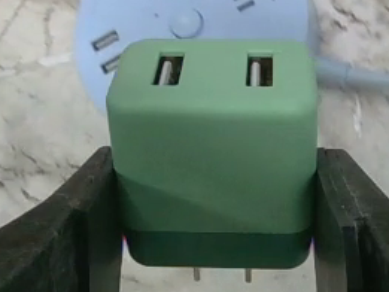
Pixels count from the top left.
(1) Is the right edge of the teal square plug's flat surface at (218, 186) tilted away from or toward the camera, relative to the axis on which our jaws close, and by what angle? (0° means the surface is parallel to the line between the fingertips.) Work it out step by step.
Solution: Normal (right, down, forward): (-0.09, 0.62, -0.78)
Line between the fingertips: (1.00, 0.00, -0.08)
Result: Toward by 1 degree
